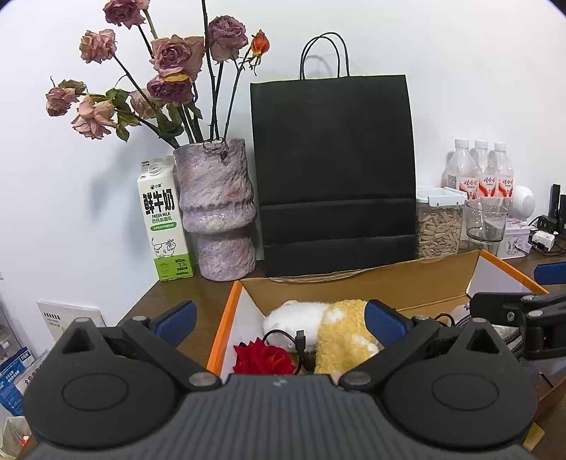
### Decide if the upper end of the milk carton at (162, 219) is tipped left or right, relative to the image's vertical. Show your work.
Ends: upper (152, 158); lower (176, 280)
Result: left

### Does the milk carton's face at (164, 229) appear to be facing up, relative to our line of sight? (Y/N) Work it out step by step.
Normal (right, down, forward): [0.18, 0.24, -0.95]
Result: N

